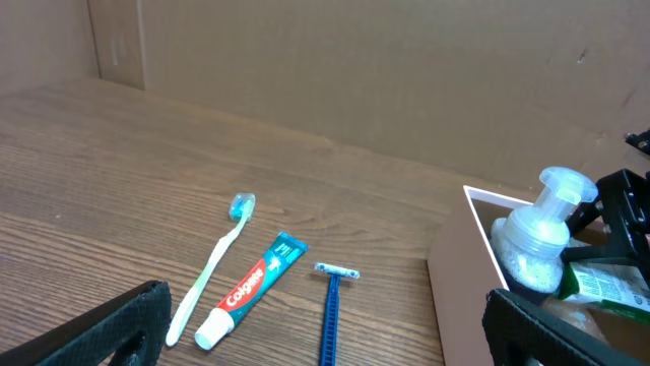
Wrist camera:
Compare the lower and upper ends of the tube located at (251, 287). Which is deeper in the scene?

upper

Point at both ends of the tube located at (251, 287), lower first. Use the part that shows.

(199, 345) and (297, 236)

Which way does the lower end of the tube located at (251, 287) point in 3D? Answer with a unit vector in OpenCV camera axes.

[-0.36, 0.35, -0.86]

